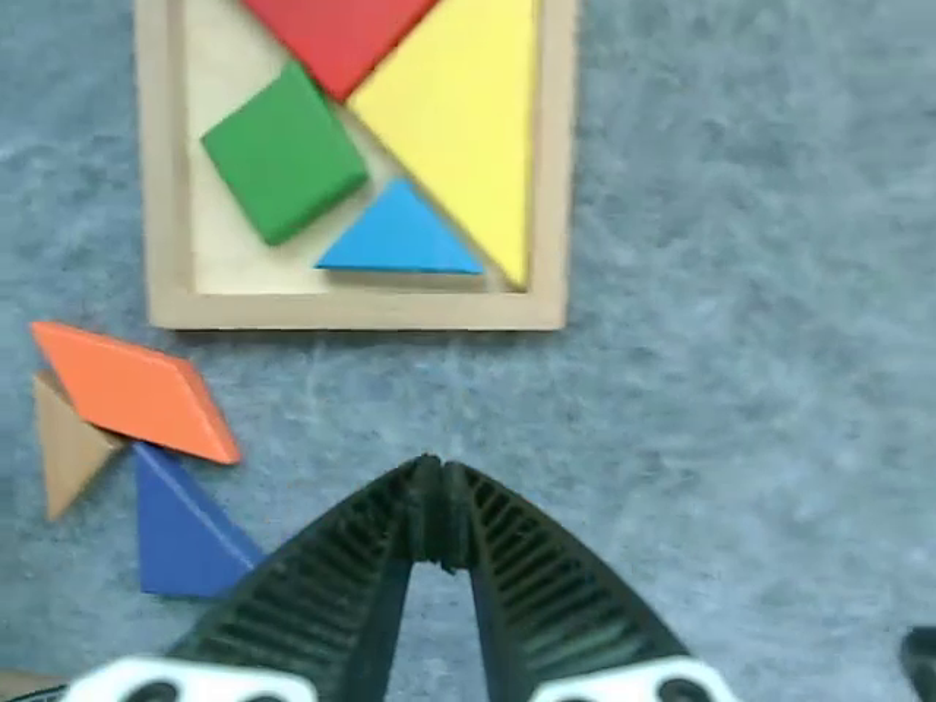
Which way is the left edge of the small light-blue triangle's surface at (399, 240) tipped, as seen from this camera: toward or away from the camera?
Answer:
away
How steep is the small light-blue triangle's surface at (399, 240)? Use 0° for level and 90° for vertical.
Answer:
1°
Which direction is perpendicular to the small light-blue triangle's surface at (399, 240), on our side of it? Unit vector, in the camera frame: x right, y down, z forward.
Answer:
[-0.16, 0.11, -0.98]
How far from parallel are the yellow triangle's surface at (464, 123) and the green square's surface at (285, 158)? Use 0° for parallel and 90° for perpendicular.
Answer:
1°
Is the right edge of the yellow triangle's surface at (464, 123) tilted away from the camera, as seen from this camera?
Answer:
no
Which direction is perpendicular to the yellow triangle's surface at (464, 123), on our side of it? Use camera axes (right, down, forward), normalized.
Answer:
[-0.15, 0.11, -0.98]
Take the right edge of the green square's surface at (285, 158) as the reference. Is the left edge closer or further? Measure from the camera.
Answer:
further
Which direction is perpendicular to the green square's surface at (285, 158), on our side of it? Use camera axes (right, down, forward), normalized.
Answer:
[-0.17, 0.09, -0.98]
